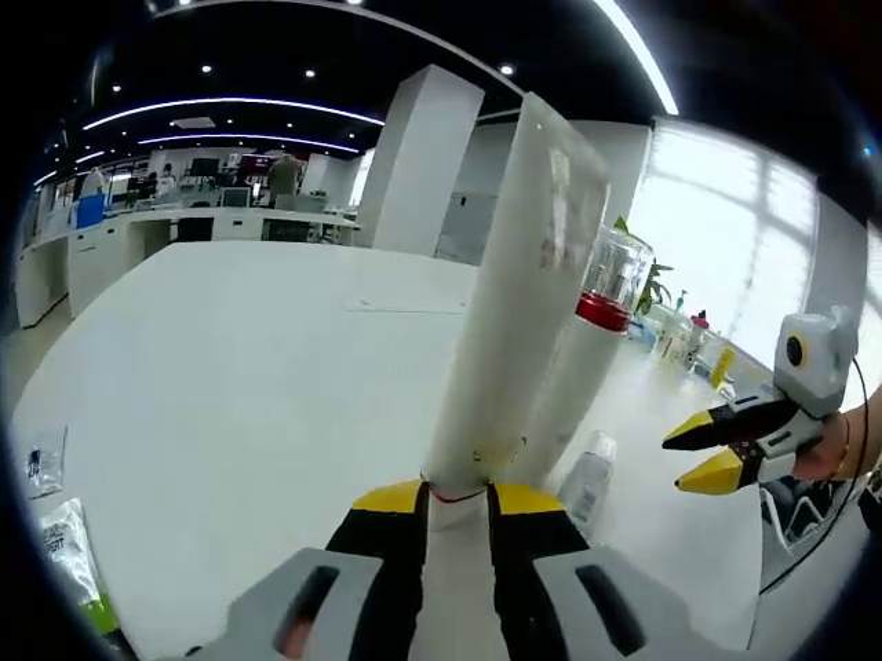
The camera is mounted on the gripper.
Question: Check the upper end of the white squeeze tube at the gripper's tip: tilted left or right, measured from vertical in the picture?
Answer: right

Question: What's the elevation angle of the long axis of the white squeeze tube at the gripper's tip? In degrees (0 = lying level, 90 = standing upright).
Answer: 88 deg

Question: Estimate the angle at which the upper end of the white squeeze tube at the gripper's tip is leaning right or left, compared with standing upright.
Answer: left by 2 deg

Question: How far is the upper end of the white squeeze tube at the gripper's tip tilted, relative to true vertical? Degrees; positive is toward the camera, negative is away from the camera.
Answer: -1

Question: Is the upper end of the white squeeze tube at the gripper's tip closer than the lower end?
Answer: yes

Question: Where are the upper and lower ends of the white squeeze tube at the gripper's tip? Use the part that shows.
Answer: [573, 104] and [449, 501]

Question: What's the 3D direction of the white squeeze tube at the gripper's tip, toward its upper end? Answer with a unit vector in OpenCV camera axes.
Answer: [0.22, -0.92, -0.33]

